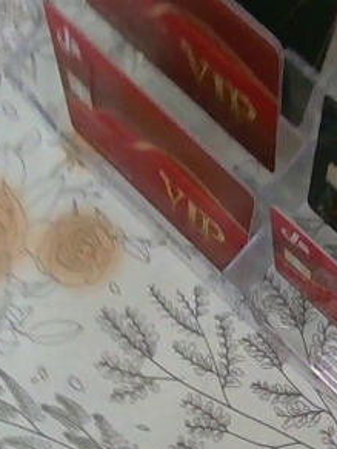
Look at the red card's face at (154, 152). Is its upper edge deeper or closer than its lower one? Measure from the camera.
Closer.

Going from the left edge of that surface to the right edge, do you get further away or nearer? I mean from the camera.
Nearer.

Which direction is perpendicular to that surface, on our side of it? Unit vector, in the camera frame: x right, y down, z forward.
[-0.75, 0.56, -0.34]

